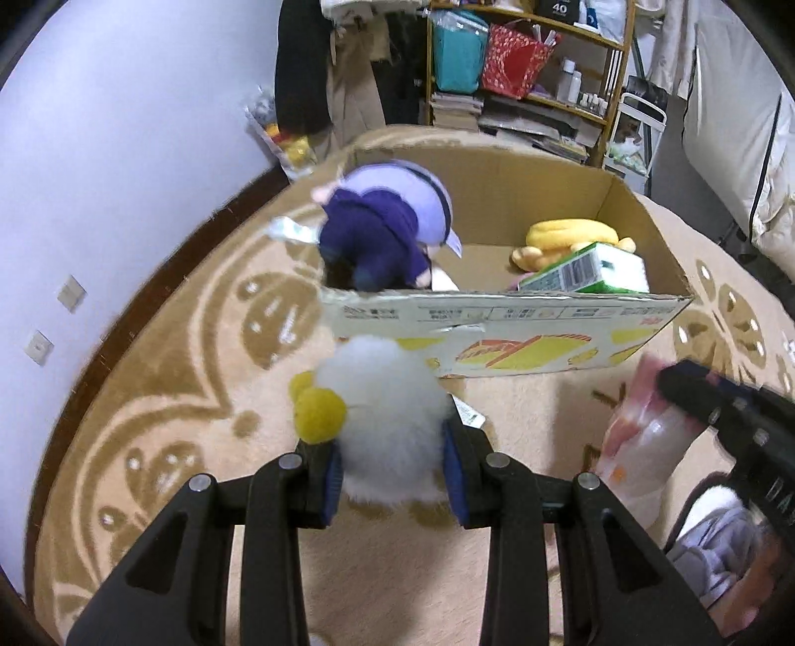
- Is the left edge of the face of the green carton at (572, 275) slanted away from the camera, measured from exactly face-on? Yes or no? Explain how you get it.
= Normal (right, down, forward): x=-0.97, y=-0.03, z=-0.23
Result: yes
